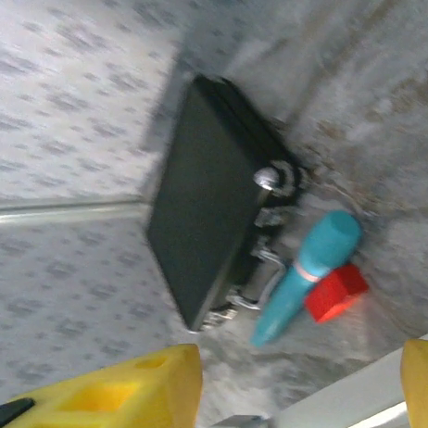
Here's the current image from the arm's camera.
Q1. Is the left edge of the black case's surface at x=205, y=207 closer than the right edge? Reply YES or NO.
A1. NO

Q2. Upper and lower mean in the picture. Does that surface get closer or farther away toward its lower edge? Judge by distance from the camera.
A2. Farther away

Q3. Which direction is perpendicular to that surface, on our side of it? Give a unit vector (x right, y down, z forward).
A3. [-0.86, 0.10, -0.50]

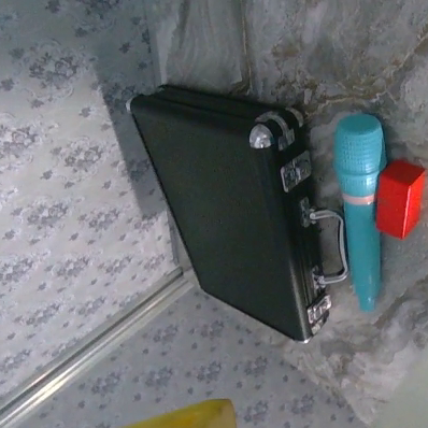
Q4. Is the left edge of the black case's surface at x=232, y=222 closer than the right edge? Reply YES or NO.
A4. NO

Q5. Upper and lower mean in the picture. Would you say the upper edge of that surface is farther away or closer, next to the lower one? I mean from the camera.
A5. Closer

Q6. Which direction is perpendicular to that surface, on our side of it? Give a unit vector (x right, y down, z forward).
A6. [-0.70, 0.53, -0.47]

